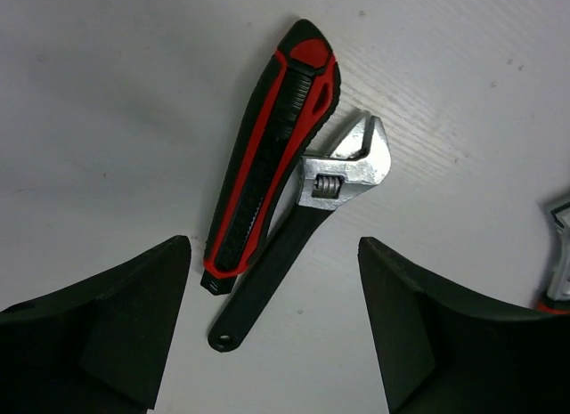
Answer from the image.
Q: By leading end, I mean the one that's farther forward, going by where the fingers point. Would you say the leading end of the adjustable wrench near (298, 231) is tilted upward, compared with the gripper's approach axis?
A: yes
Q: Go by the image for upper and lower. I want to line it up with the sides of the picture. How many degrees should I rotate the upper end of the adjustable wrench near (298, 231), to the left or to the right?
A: turn it 37 deg left
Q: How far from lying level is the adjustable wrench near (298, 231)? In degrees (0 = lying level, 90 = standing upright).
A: 2 deg
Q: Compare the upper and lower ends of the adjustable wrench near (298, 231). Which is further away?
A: lower
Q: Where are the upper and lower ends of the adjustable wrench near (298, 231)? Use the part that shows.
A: (382, 120) and (211, 347)
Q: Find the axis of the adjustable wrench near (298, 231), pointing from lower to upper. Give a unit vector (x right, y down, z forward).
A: x=0.54, y=-0.76, z=-0.35
